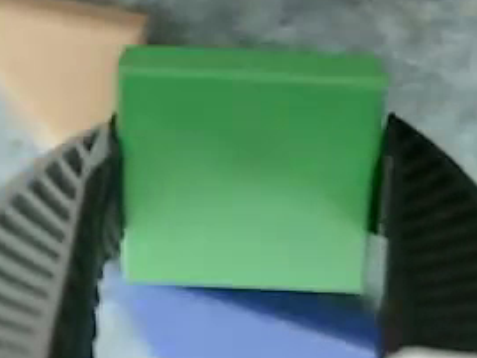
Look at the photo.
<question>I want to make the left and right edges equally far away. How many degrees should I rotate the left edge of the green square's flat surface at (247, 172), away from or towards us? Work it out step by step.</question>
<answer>Normal (right, down, forward): [-0.04, 0.56, -0.82]
Result: turn it 2° towards us</answer>
